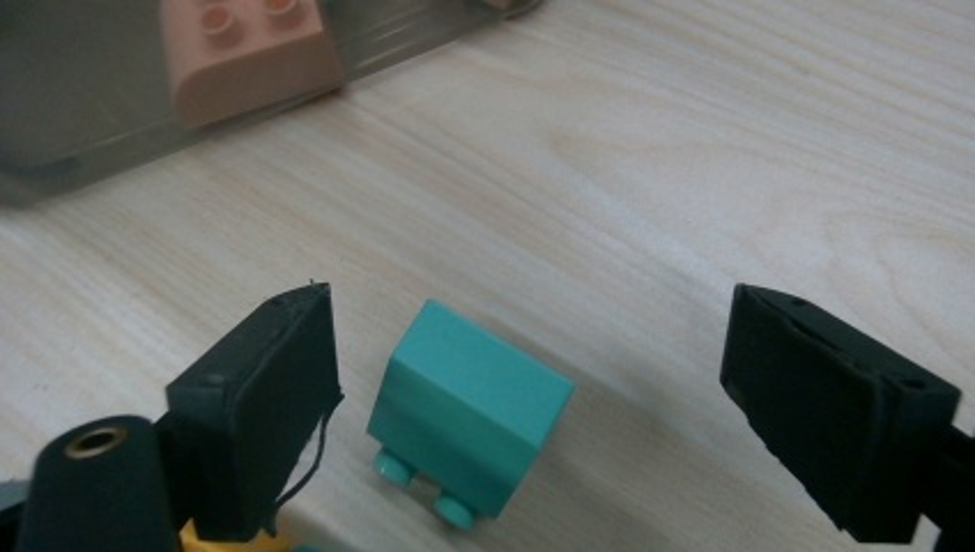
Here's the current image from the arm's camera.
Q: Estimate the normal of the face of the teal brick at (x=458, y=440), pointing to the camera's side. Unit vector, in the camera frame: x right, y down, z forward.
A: [-0.37, 0.31, -0.88]
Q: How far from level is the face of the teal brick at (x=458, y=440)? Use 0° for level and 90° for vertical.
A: 41°
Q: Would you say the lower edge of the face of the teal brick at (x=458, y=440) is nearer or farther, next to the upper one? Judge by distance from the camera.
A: farther
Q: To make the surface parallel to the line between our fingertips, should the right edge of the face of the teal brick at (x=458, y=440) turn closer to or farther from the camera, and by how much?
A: turn it 22° farther from the camera
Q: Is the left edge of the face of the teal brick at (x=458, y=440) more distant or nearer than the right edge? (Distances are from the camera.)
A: more distant
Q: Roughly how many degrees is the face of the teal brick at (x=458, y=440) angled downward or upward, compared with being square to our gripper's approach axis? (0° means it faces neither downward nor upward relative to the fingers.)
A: 2° down
